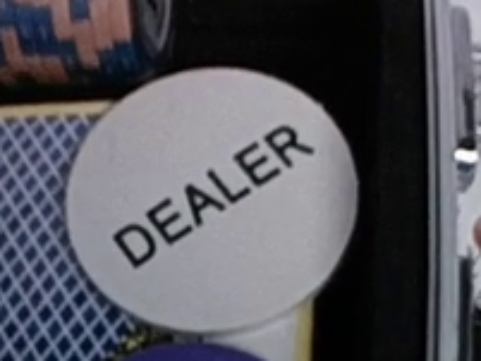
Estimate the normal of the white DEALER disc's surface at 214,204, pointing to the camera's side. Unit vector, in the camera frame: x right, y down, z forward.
(-0.08, -0.41, -0.91)

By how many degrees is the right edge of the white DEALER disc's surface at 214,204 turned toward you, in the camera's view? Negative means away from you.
7

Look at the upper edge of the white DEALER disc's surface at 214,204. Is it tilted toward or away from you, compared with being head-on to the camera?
Away.

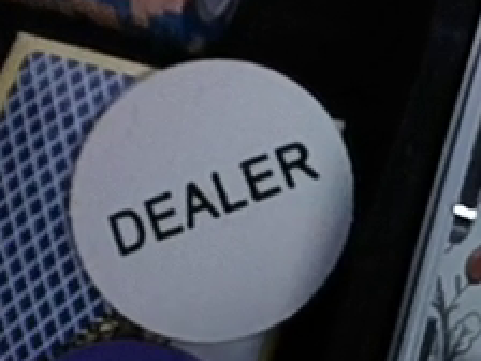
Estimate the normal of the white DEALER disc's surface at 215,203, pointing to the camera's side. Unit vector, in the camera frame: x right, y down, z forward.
(-0.10, -0.27, -0.96)

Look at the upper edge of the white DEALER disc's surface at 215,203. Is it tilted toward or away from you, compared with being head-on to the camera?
Away.

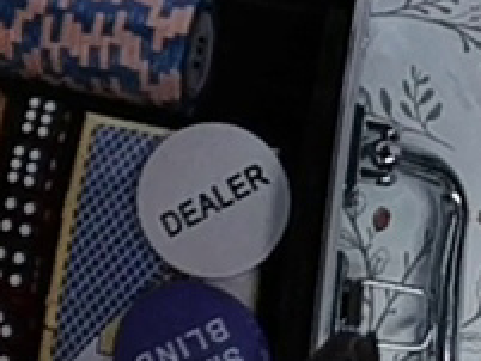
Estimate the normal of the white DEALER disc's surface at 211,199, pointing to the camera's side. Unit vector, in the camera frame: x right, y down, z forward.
(-0.14, -0.24, -0.96)

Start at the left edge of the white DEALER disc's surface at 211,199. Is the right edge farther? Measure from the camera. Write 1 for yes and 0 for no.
0

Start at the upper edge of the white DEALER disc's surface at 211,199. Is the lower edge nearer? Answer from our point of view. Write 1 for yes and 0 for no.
1

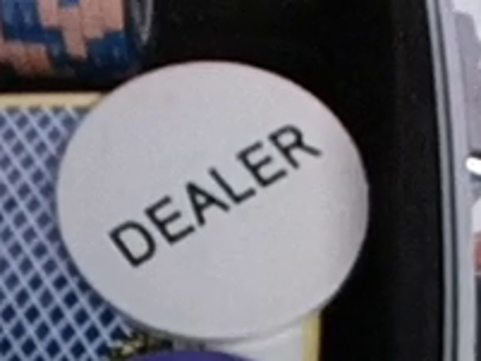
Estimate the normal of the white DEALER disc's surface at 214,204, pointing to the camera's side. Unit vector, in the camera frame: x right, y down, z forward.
(0.01, -0.45, -0.89)

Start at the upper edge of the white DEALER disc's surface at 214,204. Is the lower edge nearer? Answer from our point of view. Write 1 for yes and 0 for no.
1

